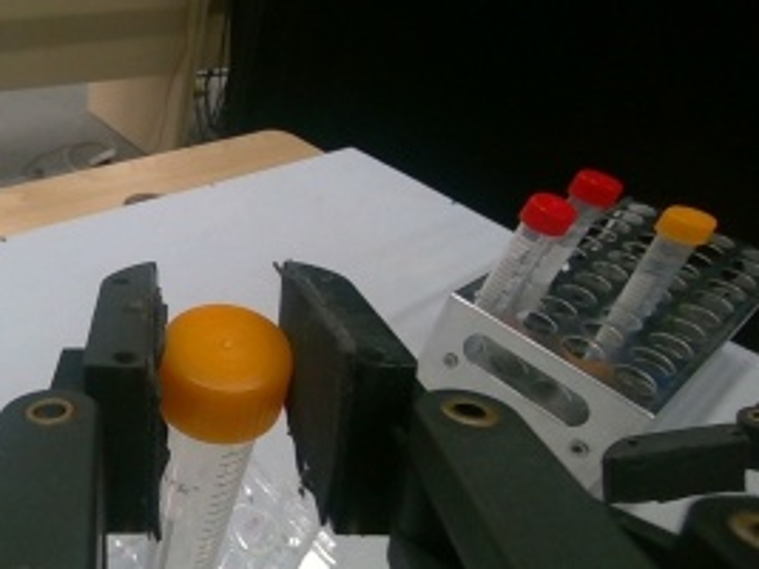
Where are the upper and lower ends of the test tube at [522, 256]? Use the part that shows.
[560, 197] and [487, 311]
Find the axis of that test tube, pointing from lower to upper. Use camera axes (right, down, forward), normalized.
(0.29, -0.71, -0.64)
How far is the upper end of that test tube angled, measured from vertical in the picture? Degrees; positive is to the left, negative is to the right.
-33
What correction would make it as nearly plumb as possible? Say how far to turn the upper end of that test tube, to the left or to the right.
turn it 3° to the left
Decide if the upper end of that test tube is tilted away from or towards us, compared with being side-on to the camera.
towards us
